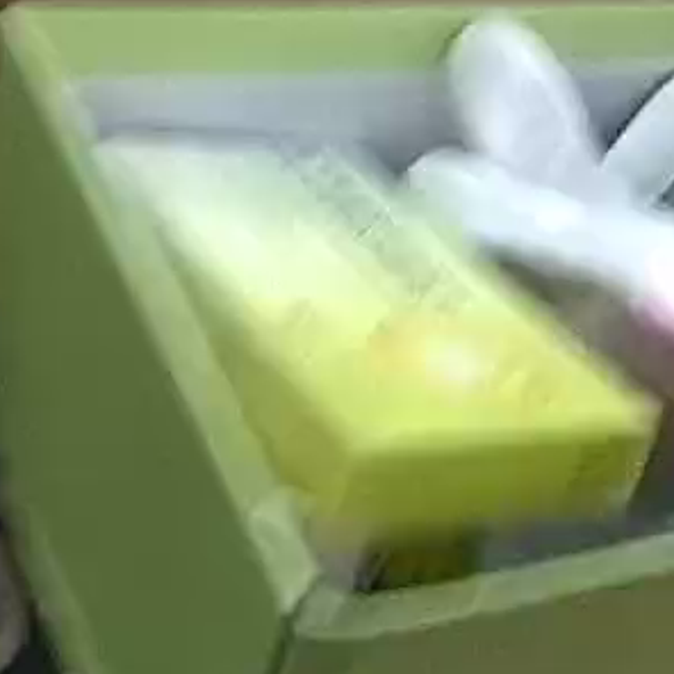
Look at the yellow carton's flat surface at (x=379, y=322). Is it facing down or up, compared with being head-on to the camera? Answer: up
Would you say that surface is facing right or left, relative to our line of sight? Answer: right
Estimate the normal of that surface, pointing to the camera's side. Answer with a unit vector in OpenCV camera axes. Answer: x=0.23, y=-0.85, z=-0.47
